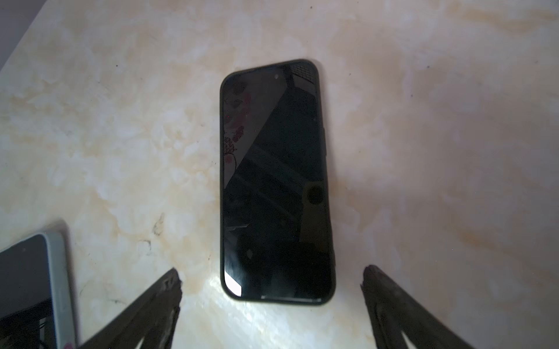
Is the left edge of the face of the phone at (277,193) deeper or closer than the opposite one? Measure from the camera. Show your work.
Normal (right, down, forward): [-0.18, -0.10, -0.98]
Result: deeper

